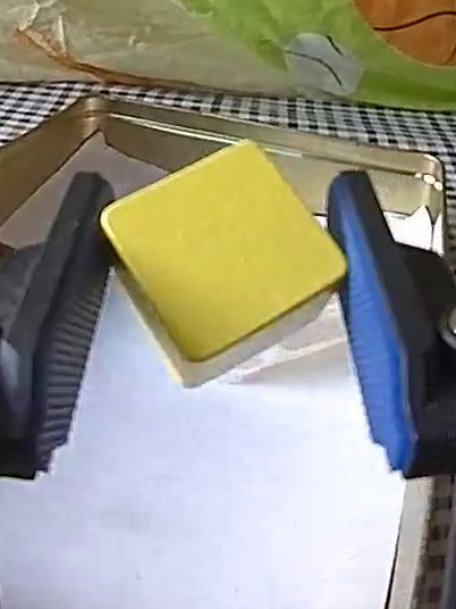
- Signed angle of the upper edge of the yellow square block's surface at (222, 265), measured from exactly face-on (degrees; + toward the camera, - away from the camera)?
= -21
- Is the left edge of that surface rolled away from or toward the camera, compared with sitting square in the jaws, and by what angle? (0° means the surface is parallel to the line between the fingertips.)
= Away by 2°
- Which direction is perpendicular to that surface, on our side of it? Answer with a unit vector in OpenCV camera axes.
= (0.00, -0.30, -0.95)
